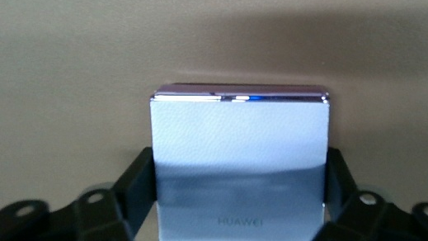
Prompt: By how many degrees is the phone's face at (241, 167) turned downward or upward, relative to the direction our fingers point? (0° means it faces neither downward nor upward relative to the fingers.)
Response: 2° down

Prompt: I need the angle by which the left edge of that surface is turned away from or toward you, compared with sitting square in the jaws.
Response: 2° away

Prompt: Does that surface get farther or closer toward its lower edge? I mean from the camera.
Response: farther

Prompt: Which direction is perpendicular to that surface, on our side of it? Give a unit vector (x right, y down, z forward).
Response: [-0.18, 0.38, -0.91]

